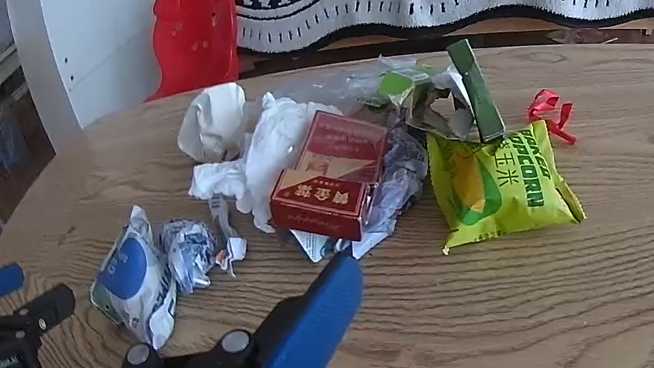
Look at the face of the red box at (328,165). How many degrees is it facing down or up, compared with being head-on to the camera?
47 deg up
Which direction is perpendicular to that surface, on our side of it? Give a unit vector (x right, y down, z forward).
(-0.02, -0.71, -0.71)
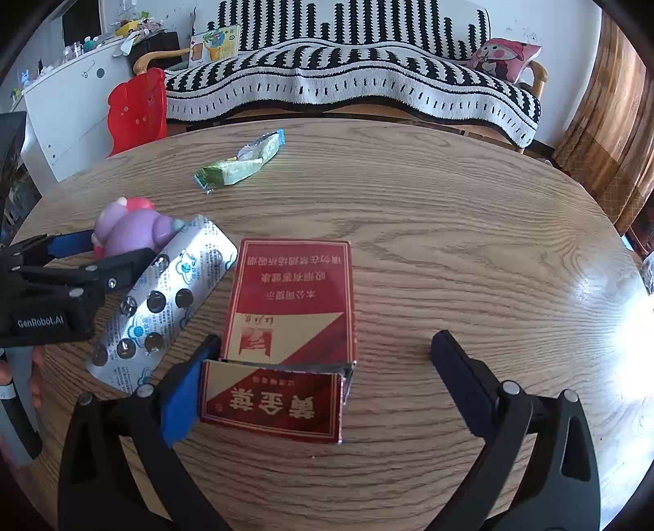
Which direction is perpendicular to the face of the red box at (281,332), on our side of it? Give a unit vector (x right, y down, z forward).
(-0.01, -0.60, -0.80)
